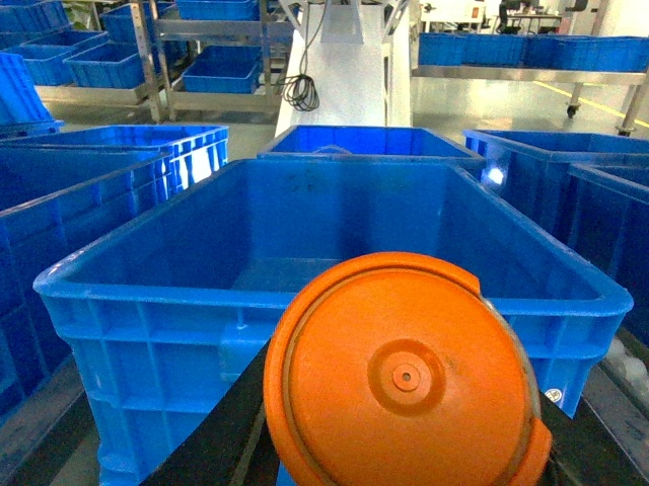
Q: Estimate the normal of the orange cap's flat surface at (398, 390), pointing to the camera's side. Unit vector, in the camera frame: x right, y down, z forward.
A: (-0.06, -0.30, -0.95)
